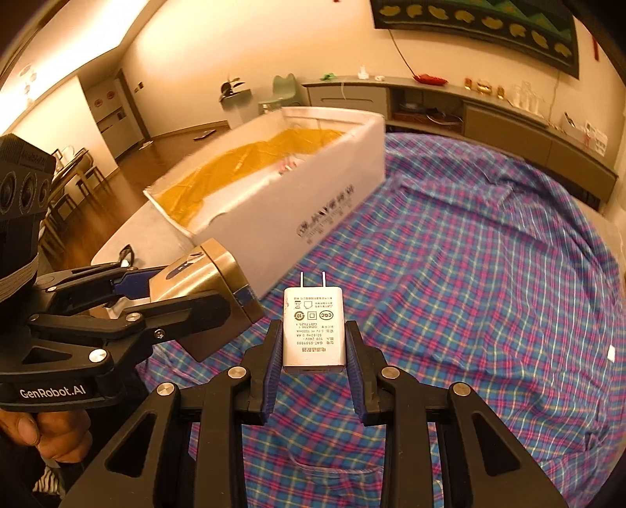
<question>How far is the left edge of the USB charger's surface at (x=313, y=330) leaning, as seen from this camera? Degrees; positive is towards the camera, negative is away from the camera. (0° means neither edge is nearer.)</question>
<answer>-4</answer>
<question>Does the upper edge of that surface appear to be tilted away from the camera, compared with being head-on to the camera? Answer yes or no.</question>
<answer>Yes</answer>
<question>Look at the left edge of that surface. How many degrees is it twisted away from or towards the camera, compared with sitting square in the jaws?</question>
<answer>Away from the camera by 4 deg</answer>
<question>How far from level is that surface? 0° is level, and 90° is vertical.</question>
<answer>9 deg</answer>
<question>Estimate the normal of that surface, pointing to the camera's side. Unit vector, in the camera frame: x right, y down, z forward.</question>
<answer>[-0.07, -0.58, -0.81]</answer>
